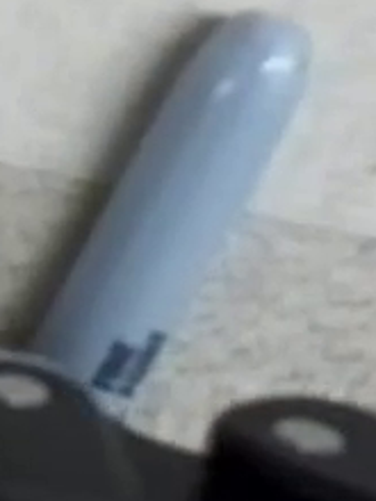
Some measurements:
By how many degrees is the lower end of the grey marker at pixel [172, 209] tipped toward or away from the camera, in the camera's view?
Away by 3°
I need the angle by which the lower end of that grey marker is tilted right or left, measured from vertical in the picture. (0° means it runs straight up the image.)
Left by 28°
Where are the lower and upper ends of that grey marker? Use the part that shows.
[73, 393] and [277, 16]
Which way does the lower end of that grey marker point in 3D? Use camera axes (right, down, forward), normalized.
[-0.44, 0.90, 0.07]
